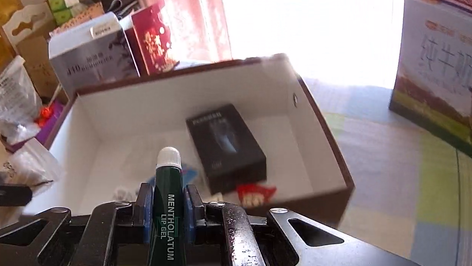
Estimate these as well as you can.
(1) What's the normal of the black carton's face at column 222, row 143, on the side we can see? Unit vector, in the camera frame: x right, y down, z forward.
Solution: [-0.10, -0.72, -0.68]
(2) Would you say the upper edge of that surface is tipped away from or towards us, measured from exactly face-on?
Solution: Away.
